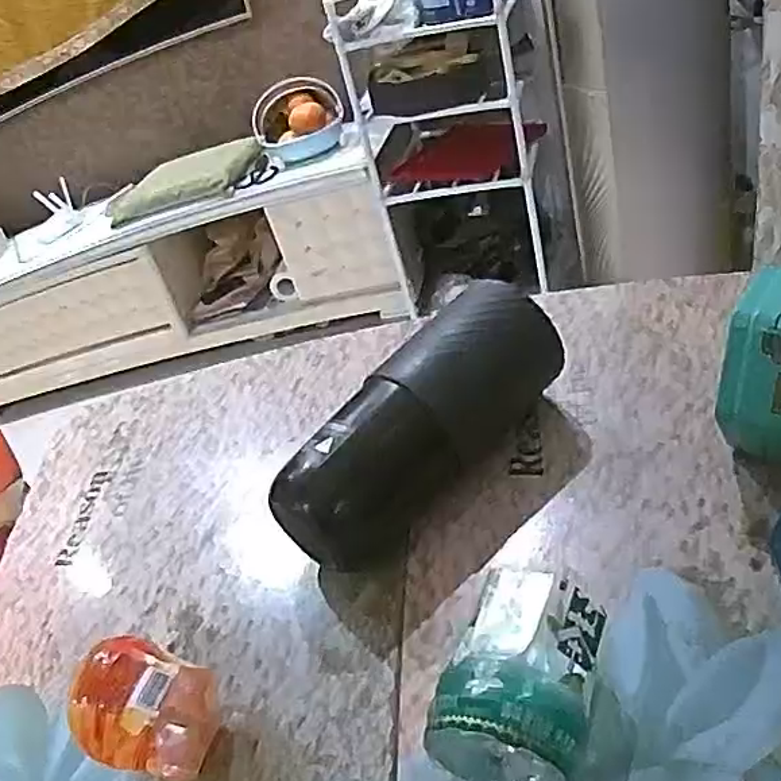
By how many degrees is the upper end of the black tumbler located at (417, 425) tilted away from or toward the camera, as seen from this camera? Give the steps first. Ends: upper (536, 304); lower (304, 551)
Axis, lower to upper (right, down, forward): x=0.65, y=-0.67, z=0.37
Result: away by 22°
